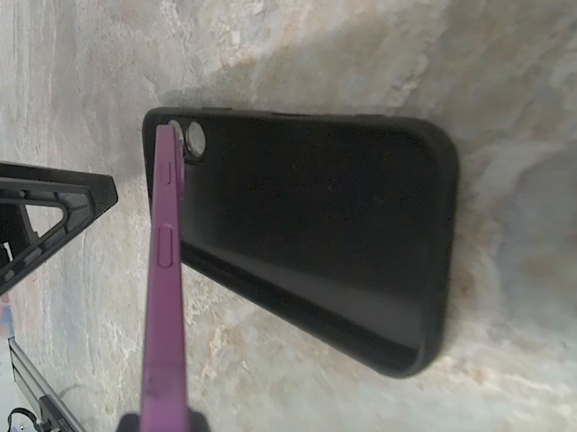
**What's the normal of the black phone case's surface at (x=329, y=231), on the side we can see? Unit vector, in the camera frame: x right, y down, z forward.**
[-0.66, 0.20, -0.72]

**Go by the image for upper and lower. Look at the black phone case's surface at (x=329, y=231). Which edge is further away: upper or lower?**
Lower.

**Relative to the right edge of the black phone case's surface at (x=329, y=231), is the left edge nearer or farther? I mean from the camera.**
Farther.

